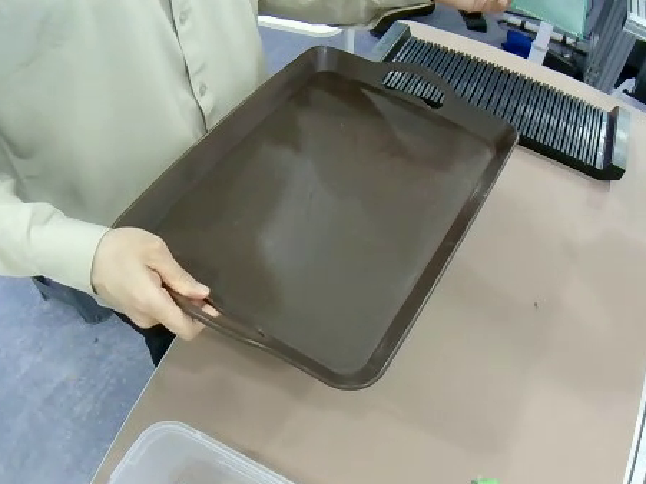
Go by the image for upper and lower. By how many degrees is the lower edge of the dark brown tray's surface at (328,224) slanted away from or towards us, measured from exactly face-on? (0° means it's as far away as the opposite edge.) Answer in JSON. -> {"direction": "towards", "degrees": 37}
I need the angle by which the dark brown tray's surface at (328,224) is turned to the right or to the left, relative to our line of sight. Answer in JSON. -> {"direction": "none", "degrees": 0}
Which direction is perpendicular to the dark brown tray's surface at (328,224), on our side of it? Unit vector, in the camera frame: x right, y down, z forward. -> [-0.01, -0.58, -0.82]
